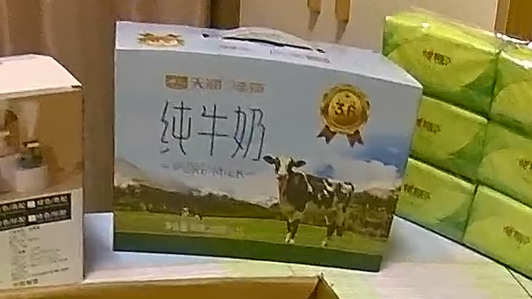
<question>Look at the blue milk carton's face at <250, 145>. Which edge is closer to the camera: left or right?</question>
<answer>the left edge</answer>
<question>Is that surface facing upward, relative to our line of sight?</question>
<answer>no</answer>
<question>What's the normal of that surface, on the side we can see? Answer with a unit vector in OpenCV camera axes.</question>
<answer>(0.18, 0.33, -0.93)</answer>
